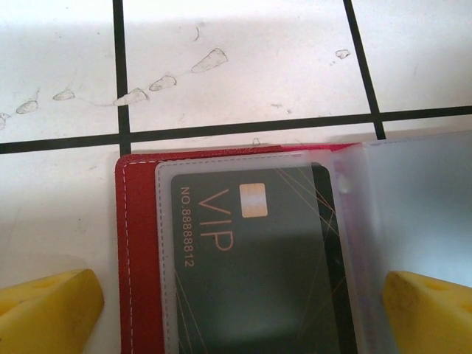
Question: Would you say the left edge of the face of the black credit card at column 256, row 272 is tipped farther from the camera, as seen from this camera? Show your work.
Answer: Normal (right, down, forward): [0.12, -0.23, -0.97]
Result: no

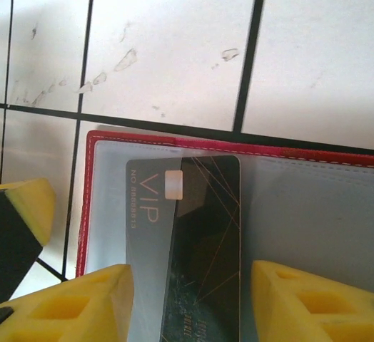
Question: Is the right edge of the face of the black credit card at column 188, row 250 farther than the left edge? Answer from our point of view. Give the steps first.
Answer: Normal (right, down, forward): [-0.60, 0.02, -0.80]
Result: no

